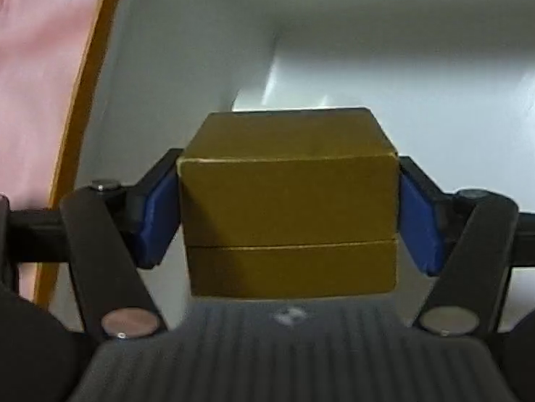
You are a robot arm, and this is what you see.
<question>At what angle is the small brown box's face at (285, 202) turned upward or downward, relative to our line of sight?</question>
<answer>24° downward</answer>
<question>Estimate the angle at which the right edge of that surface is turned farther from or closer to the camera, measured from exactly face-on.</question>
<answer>2° closer to the camera</answer>
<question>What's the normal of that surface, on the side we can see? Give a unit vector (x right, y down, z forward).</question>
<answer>[-0.06, 0.40, -0.91]</answer>
